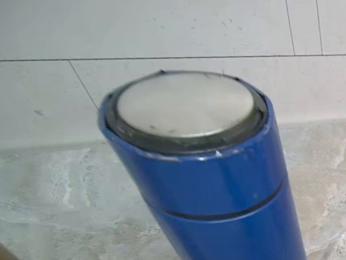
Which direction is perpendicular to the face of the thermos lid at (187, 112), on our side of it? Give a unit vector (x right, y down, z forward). x=-0.27, y=-0.82, z=-0.50
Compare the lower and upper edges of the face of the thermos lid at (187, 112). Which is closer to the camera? lower
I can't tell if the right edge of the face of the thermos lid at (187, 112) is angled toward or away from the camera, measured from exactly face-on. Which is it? toward
